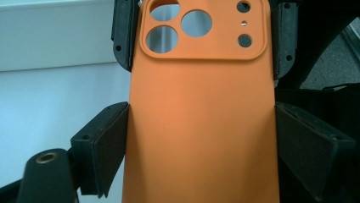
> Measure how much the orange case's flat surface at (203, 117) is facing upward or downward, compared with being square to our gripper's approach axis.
25 deg up
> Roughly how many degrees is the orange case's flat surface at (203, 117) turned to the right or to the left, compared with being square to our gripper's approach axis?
3 deg left
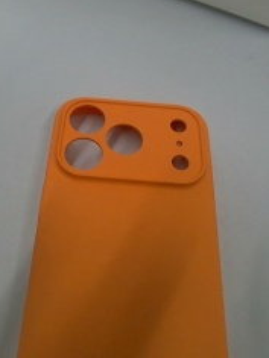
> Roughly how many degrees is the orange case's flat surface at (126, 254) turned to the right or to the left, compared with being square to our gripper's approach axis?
3 deg right
